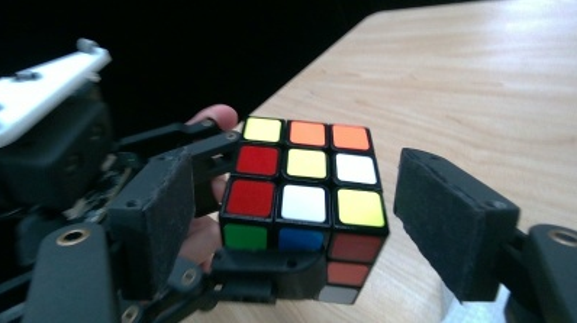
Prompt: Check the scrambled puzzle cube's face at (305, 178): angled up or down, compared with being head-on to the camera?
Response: Up.

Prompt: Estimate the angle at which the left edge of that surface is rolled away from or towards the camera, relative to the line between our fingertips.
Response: 1 deg away from the camera.

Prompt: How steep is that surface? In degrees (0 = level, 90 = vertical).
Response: 28 deg.

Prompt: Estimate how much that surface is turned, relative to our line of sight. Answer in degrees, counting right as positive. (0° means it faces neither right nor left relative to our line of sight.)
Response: 5

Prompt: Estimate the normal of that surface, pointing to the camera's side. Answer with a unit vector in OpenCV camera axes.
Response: x=0.03, y=-0.64, z=-0.76

